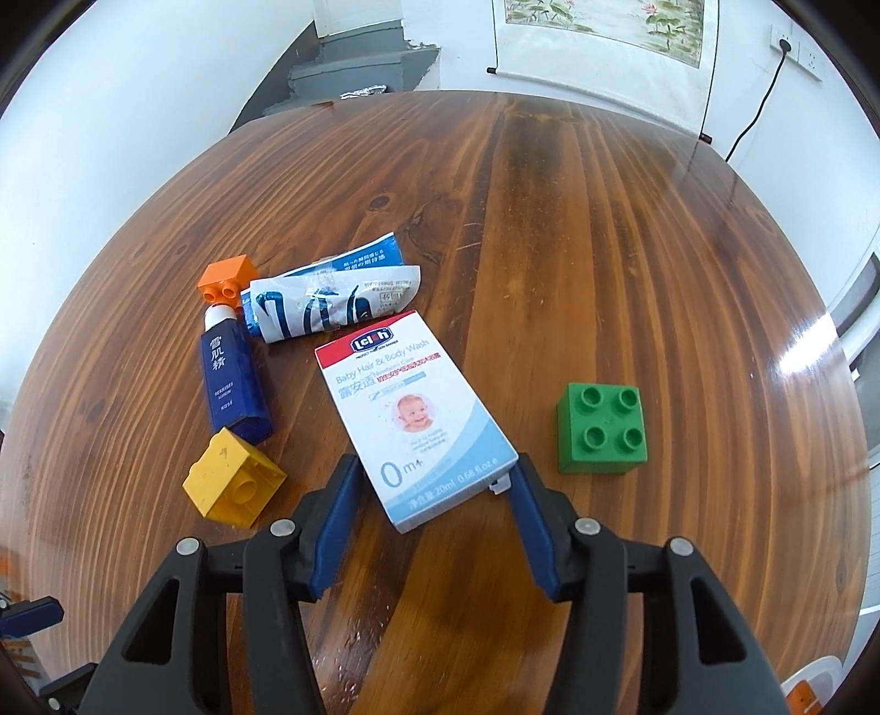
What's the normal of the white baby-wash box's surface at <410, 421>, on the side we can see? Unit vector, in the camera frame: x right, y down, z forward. [-0.03, -0.57, -0.82]
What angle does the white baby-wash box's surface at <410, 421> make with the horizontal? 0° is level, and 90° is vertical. 3°
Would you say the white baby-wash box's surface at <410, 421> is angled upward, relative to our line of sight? yes
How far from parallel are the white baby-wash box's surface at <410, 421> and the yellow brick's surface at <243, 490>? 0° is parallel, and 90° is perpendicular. 85°
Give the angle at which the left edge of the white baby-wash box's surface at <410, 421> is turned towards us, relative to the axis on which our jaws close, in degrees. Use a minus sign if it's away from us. -3
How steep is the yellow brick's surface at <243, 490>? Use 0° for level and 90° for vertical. 85°
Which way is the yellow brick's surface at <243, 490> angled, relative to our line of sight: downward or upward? down
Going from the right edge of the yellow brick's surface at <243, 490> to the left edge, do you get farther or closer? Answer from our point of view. closer
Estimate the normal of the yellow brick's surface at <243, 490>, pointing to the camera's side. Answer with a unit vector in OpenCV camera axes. [0.83, 0.38, -0.41]
